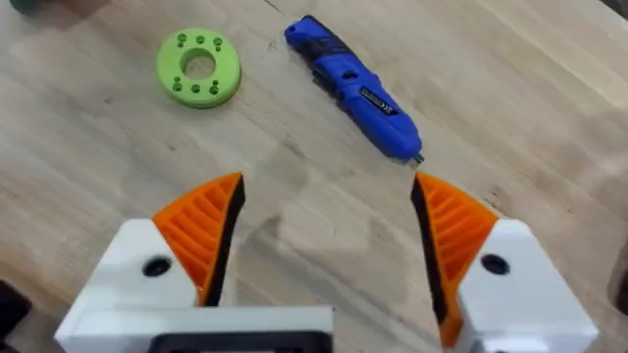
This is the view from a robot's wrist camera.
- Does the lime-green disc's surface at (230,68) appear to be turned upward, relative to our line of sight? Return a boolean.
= true
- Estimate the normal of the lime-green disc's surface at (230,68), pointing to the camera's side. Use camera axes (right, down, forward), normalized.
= x=0.14, y=-0.15, z=-0.98
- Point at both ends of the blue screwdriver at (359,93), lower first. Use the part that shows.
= (419,164) and (296,19)
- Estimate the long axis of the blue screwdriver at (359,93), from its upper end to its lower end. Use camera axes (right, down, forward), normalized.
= x=0.63, y=0.77, z=-0.07
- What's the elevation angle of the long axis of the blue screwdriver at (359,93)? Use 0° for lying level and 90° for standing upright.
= 2 degrees
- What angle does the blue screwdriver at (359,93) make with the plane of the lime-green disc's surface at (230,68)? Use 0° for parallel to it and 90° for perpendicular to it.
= 2 degrees
